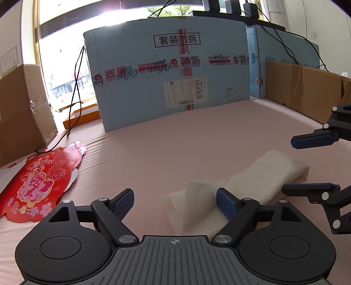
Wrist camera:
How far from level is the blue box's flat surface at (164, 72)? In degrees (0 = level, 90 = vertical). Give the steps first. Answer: Normal (right, down, forward): x=0.31, y=0.38, z=-0.87
Up: x=-0.13, y=-0.87, z=-0.47
Result: 88°
